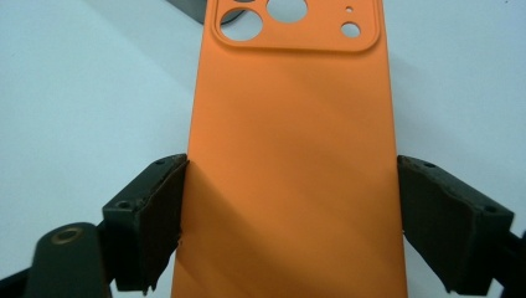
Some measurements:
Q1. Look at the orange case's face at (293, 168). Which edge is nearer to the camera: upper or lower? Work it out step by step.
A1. Normal (right, down, forward): x=-0.03, y=-0.23, z=-0.97
Result: Lower

